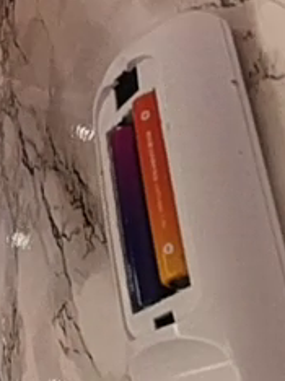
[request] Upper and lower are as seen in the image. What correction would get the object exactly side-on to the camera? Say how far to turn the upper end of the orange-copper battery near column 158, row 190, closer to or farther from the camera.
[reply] turn it closer to the camera by 23°
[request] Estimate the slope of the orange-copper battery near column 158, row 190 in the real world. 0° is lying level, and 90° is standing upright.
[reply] 1°
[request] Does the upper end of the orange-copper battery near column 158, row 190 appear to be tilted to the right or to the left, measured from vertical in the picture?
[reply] left
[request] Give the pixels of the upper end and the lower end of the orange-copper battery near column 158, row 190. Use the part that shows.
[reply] column 142, row 93 and column 176, row 286
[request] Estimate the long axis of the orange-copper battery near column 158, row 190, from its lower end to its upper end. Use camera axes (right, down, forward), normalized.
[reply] x=-0.15, y=-0.91, z=0.38
